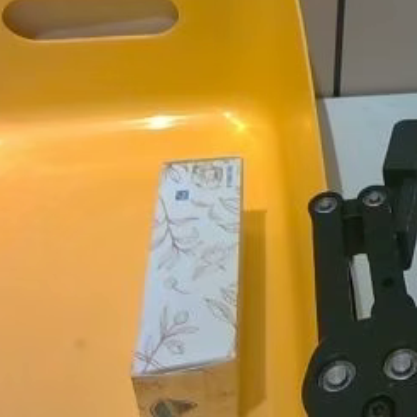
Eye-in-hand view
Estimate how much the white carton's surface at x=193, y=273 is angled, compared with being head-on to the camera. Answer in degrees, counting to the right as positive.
-8
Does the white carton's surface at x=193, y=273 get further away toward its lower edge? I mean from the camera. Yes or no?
no
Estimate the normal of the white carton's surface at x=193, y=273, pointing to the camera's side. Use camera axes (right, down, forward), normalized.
(-0.10, -0.59, -0.80)
